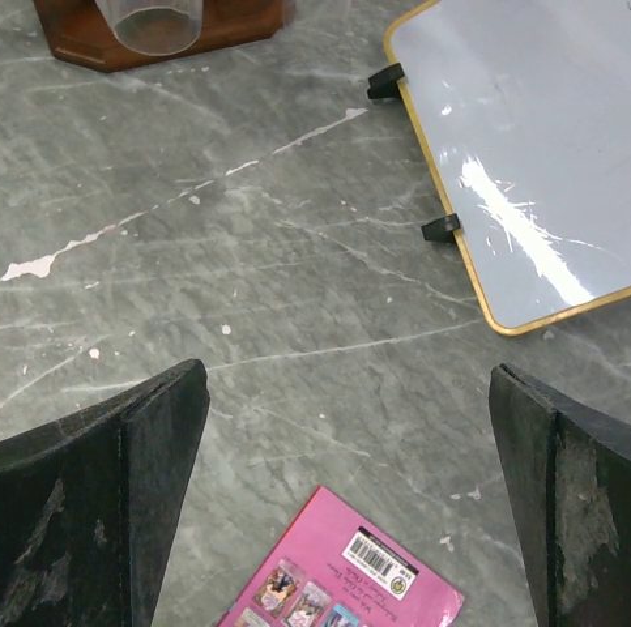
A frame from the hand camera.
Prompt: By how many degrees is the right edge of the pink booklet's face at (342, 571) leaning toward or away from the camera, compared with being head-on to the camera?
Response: 6° away from the camera

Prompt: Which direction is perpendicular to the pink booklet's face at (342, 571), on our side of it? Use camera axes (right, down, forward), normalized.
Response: x=0.06, y=-0.29, z=-0.96

